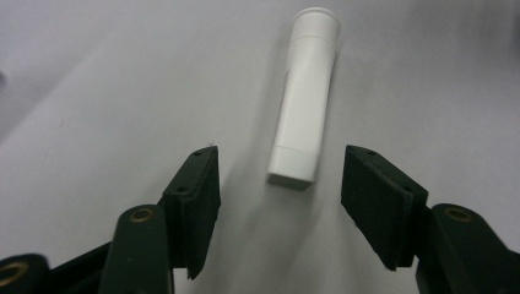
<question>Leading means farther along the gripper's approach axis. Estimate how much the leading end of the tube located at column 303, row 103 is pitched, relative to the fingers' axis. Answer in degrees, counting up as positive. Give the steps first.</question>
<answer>Ends: upper column 319, row 7; lower column 289, row 188
Axis, lower to upper (right, down, forward): x=0.21, y=-0.91, z=0.37
Fingers: x=0.00, y=-0.30, z=0.95
Result: 50</answer>
